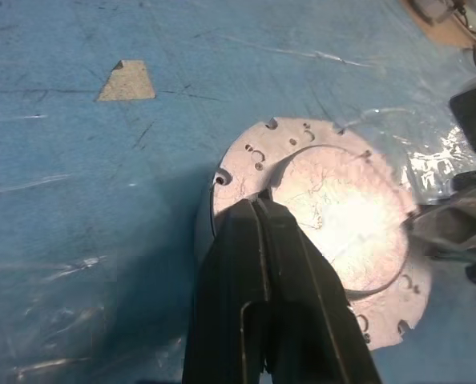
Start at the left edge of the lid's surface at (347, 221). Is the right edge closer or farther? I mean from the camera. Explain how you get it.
Normal (right, down, forward): x=0.37, y=-0.35, z=-0.86
Result: Farther.
